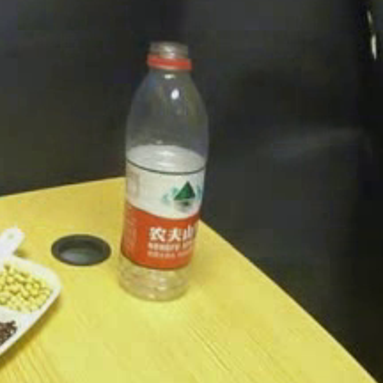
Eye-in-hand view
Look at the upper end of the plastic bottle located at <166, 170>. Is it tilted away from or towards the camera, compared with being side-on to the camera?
Towards.
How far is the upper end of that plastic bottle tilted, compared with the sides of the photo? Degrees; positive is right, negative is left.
5
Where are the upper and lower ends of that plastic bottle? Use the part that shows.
<171, 42> and <149, 299>
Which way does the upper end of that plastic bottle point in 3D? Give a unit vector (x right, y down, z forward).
(0.13, -0.97, -0.23)
